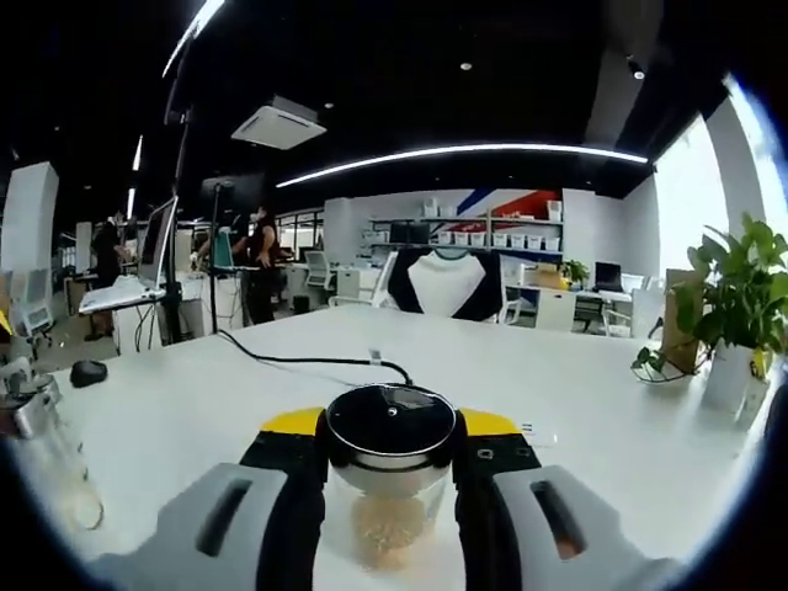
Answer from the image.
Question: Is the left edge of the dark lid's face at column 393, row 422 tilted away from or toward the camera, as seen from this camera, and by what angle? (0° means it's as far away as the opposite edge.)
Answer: Toward the camera by 3°.

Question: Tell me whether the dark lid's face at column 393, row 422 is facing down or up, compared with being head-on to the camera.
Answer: Up.

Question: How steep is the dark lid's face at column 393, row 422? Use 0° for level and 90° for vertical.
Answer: 5°.

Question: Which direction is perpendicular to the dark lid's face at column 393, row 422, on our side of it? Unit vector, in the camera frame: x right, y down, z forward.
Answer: (0.04, -0.97, -0.23)

